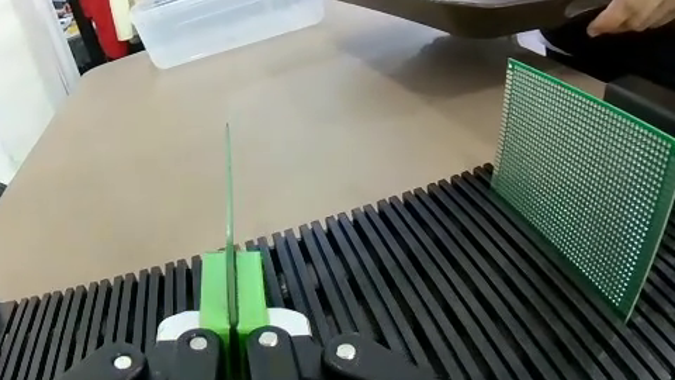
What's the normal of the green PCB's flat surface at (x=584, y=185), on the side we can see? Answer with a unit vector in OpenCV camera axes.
[-0.96, 0.10, -0.27]

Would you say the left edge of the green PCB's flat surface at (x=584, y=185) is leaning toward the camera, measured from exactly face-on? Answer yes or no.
no

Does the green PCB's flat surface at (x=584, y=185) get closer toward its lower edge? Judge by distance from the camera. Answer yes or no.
no

